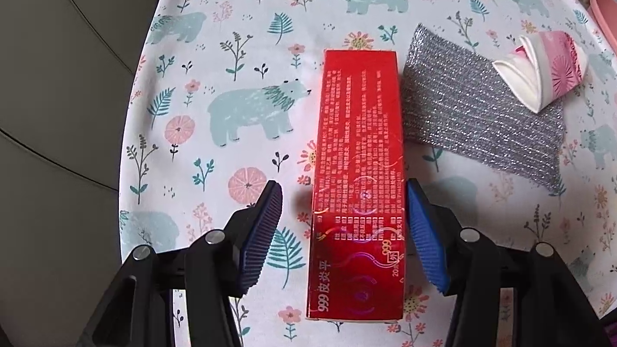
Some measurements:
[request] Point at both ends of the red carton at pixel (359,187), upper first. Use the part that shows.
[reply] (365,50) and (348,323)
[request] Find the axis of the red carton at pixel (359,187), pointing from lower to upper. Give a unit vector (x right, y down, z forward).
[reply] x=0.13, y=-0.95, z=0.29
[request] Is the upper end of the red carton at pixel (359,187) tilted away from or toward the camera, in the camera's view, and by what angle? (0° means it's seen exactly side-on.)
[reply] 20 degrees away.
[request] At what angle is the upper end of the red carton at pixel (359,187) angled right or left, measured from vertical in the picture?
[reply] 4 degrees right.
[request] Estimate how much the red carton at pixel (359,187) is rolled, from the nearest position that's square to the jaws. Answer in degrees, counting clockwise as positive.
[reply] 6
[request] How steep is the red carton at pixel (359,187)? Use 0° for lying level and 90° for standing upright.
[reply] 4 degrees.
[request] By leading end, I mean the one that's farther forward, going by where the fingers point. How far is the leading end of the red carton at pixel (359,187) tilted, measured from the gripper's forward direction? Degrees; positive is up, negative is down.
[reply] 45
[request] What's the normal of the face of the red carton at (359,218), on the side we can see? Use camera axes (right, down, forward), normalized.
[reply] x=-0.16, y=-0.32, z=-0.93
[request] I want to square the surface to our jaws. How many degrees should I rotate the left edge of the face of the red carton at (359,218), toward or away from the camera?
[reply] Turn it 3 degrees toward the camera.
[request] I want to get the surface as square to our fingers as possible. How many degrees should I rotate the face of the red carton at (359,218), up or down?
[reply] Turn it 45 degrees down.
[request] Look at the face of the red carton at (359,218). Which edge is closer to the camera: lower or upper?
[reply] Lower.
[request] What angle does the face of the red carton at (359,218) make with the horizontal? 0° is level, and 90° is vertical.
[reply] 6 degrees.
